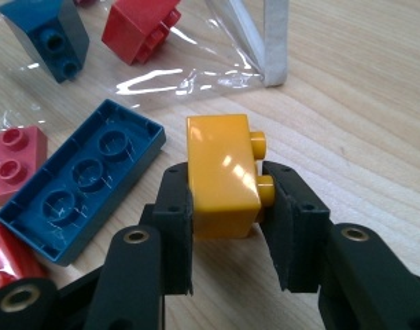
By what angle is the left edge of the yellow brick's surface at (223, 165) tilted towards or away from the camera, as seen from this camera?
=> 0 degrees
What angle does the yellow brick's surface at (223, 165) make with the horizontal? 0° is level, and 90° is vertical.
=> 3 degrees
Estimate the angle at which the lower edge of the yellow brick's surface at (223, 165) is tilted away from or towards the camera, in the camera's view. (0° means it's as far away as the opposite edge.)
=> Towards by 30 degrees
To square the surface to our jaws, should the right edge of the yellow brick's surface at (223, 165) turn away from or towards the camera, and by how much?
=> Turn it away from the camera by 4 degrees
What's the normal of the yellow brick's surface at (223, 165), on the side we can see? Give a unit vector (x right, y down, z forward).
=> [-0.04, -0.50, -0.86]
